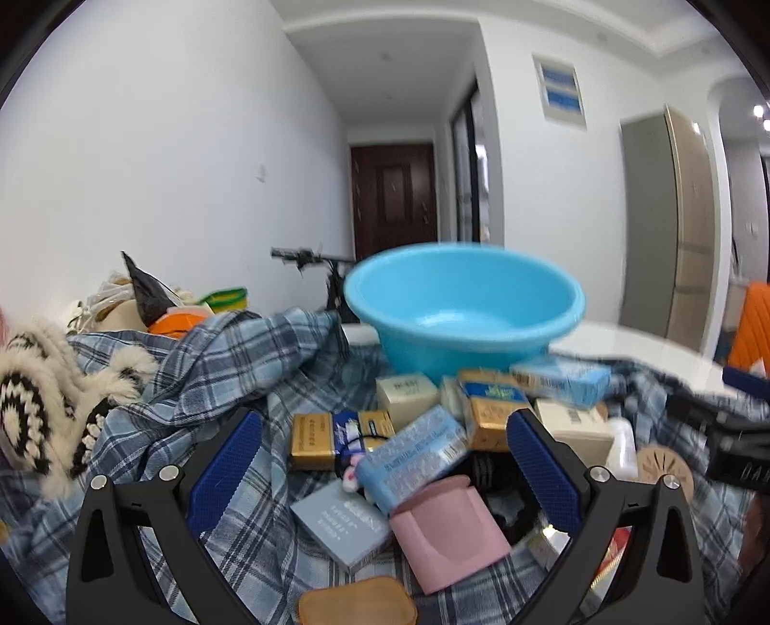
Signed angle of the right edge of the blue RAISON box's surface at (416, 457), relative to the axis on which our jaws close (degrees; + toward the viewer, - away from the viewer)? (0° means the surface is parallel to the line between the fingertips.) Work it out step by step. Normal (right, down, forward): (0.00, -0.77, -0.64)
Line between the fingertips: (1.00, 0.01, 0.01)
Result: 1
